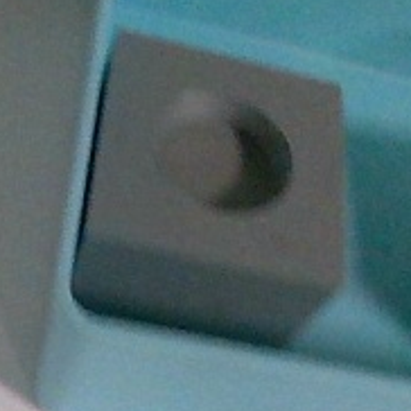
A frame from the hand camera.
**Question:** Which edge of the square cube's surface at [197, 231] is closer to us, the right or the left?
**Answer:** The left edge

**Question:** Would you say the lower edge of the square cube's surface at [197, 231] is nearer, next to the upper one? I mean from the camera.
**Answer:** Yes

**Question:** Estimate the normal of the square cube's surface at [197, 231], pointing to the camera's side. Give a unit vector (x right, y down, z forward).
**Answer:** x=0.29, y=-0.52, z=-0.80

